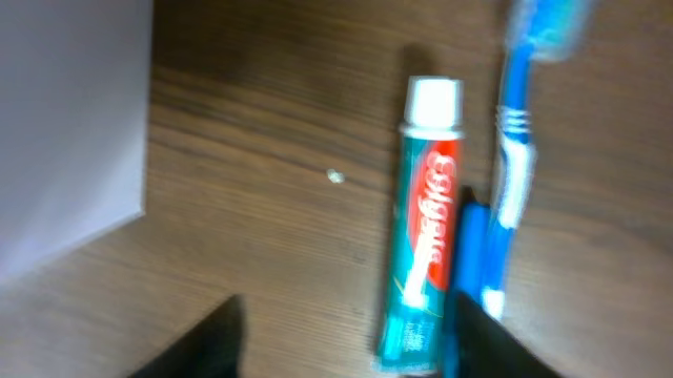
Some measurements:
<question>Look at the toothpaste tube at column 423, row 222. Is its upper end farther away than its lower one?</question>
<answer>no</answer>
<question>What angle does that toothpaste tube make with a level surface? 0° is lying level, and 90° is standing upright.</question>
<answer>4 deg</answer>
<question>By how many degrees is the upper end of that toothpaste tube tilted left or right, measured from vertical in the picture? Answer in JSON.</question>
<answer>{"direction": "right", "degrees": 7}</answer>
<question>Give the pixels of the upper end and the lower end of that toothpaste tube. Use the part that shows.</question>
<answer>column 440, row 77 and column 404, row 376</answer>
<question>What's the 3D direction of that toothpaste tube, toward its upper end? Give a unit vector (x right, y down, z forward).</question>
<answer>[0.04, -0.96, -0.29]</answer>
